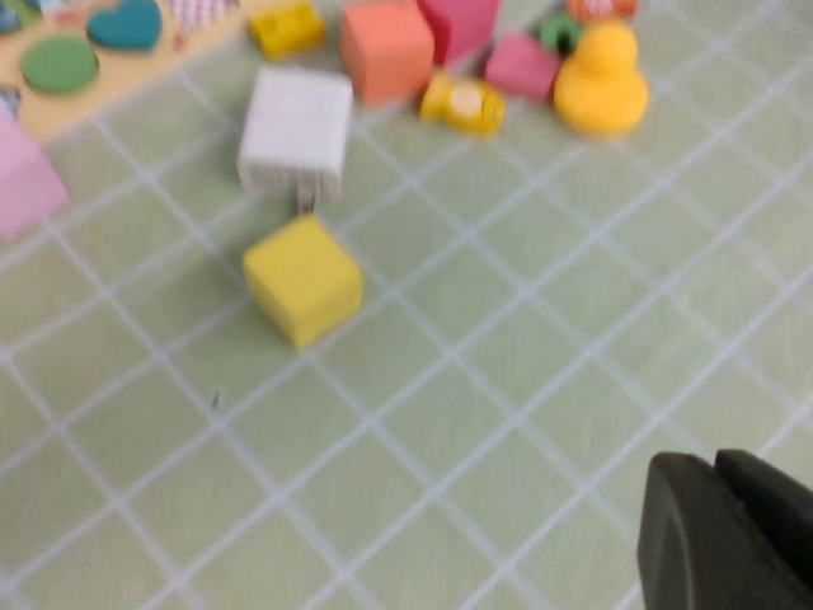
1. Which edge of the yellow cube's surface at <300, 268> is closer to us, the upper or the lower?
the lower edge
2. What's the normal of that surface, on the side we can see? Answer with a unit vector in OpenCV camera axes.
(0.09, -0.40, -0.91)
